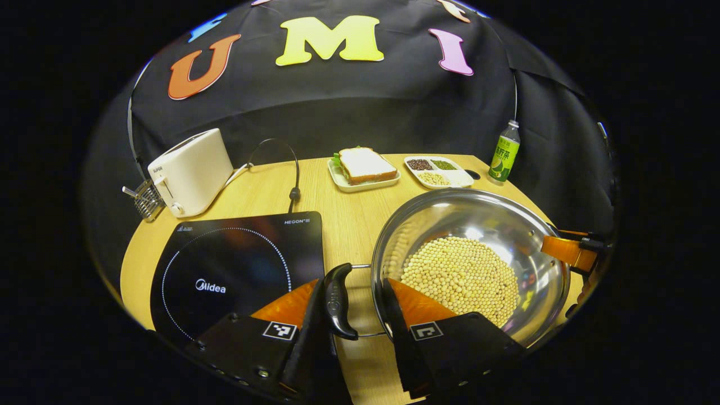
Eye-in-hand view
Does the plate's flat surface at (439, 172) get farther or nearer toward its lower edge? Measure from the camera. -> nearer
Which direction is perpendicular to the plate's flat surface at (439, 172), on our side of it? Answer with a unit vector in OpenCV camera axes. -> (-0.02, -0.75, -0.66)
